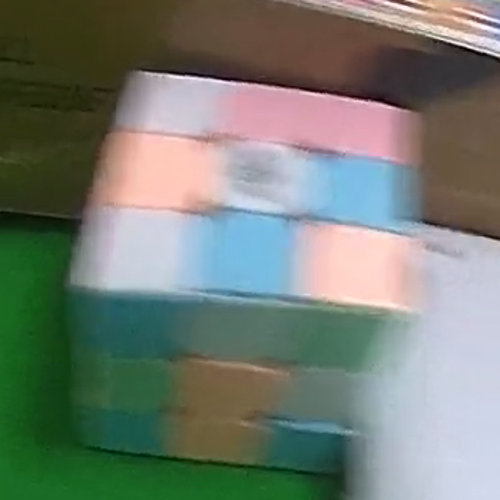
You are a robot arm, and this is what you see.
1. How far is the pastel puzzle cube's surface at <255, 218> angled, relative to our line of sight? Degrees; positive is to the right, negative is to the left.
10
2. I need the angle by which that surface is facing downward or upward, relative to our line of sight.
42 degrees up
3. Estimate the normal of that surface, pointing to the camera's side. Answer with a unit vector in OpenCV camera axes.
(0.12, -0.64, -0.76)
